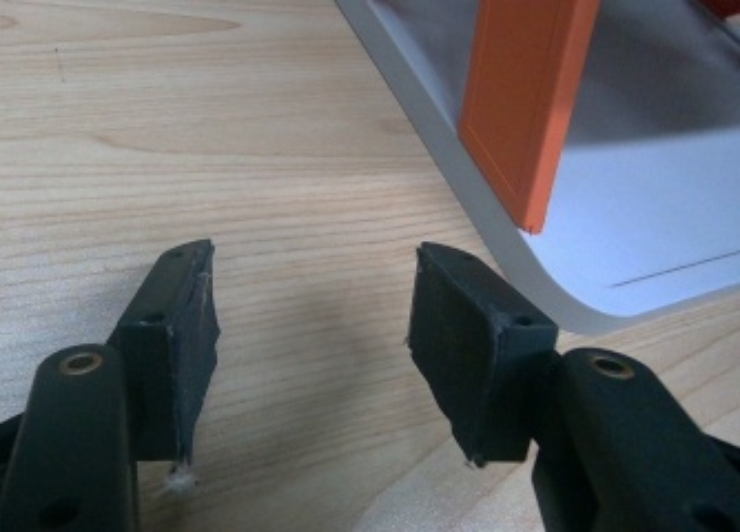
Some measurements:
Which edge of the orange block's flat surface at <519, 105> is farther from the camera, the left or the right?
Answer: left
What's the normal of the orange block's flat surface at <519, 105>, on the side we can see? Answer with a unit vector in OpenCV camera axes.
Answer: x=-0.84, y=0.15, z=-0.52
